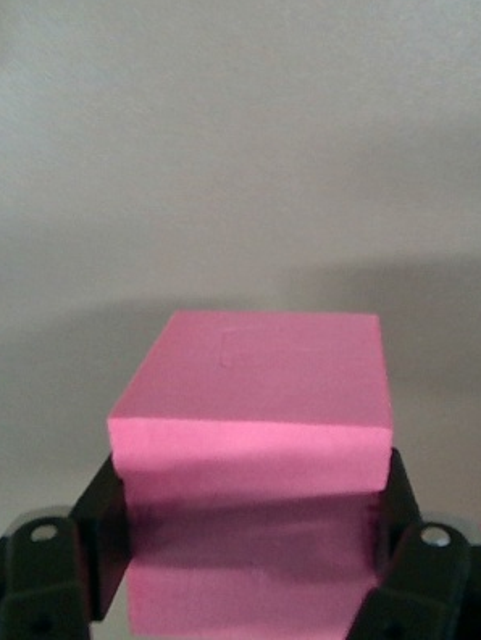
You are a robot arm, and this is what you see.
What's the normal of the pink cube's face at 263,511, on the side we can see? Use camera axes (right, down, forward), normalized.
[-0.13, 0.39, -0.91]

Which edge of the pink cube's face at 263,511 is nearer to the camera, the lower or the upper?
the upper edge

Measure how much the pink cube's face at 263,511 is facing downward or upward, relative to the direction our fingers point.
12 degrees downward

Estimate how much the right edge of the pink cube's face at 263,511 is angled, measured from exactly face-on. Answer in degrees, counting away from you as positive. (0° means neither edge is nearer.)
-6

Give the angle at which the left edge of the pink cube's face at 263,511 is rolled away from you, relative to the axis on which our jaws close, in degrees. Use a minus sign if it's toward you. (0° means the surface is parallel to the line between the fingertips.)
3

